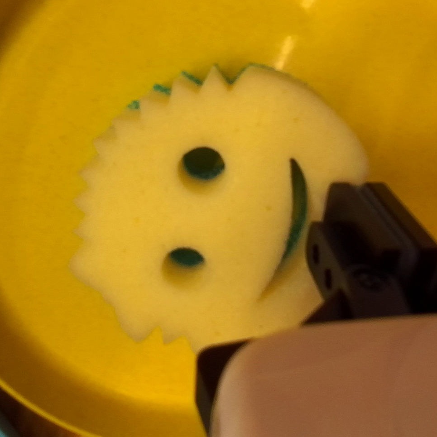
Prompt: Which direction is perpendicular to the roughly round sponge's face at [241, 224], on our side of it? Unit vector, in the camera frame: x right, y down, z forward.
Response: x=0.07, y=0.26, z=-0.96

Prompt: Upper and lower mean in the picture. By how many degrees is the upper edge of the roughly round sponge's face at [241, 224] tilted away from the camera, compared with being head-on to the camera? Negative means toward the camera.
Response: -16

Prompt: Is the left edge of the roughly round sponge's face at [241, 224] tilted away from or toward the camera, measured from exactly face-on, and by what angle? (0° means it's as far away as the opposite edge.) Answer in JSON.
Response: {"direction": "toward", "degrees": 7}

